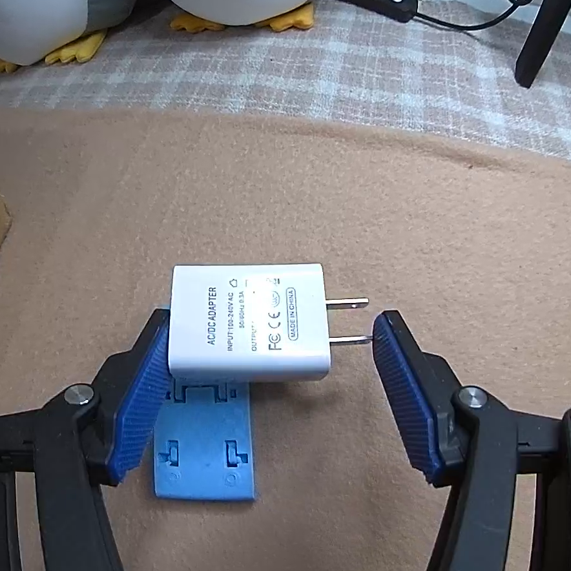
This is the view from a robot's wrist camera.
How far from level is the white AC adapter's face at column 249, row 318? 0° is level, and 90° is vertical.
10 degrees
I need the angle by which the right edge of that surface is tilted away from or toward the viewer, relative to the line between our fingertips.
Away by 2 degrees
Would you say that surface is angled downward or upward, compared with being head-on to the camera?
Up
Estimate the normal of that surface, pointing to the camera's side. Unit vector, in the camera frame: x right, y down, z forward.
x=0.06, y=-0.43, z=-0.90
